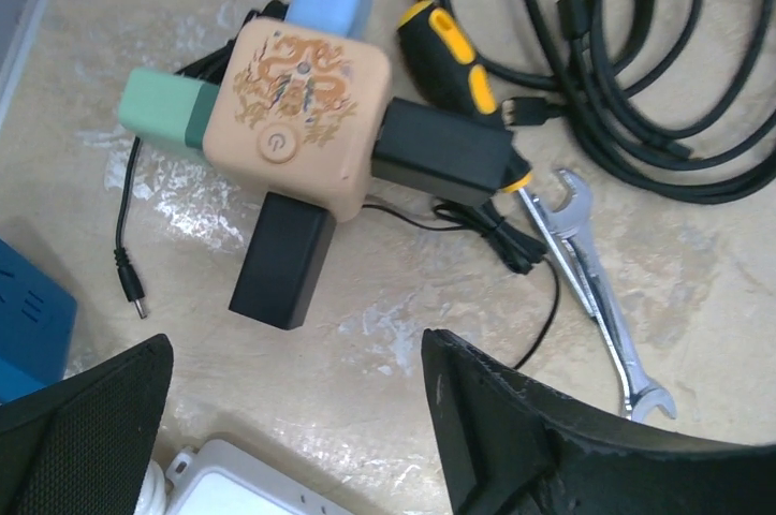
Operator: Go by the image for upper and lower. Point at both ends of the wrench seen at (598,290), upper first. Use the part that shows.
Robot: (552,173) and (649,421)
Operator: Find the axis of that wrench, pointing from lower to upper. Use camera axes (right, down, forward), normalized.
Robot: (-0.42, -0.89, -0.20)
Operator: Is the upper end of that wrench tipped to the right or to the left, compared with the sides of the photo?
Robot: Left.
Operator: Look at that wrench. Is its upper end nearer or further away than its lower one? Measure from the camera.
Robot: Nearer.
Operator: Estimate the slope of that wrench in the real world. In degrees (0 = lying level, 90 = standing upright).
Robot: 0°.
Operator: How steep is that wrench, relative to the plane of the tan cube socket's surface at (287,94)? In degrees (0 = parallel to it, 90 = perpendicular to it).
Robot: 13°.
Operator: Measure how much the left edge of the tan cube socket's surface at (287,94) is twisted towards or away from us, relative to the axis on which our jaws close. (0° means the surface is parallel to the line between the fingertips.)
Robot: Away by 7°.
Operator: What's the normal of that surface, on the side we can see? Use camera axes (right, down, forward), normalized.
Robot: (0.01, -0.03, -1.00)
